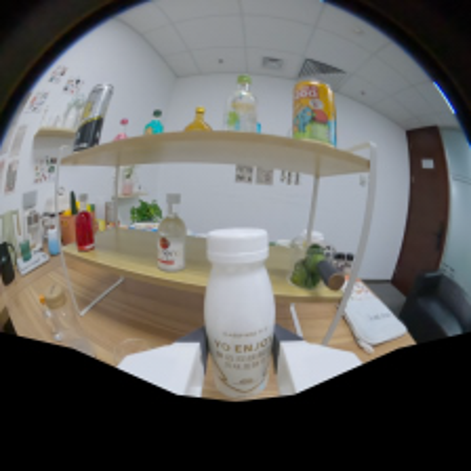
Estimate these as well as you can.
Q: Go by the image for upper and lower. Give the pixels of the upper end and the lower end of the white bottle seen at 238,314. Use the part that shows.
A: 235,229 and 240,396
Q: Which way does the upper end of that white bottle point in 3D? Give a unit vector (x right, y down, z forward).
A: [-0.03, -1.00, -0.03]
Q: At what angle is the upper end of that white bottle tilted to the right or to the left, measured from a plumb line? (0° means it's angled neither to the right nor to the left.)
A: 9 degrees left
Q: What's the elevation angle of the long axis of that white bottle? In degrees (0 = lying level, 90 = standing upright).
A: 74 degrees
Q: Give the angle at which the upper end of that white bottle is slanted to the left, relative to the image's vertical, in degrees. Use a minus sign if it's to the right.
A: 2
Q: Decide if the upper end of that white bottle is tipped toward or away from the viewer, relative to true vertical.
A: Away
